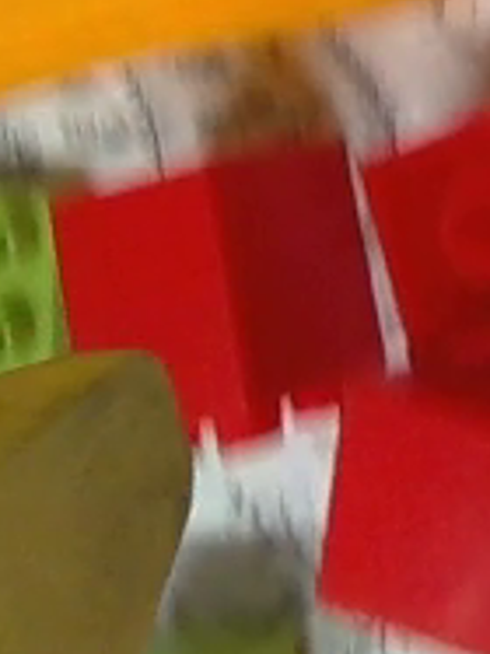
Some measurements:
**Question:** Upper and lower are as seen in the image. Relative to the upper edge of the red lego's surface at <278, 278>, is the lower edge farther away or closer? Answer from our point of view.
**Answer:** Closer.

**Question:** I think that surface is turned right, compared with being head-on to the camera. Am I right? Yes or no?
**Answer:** Yes.

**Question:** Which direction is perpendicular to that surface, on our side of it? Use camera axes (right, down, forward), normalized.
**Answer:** x=0.71, y=-0.12, z=-0.69

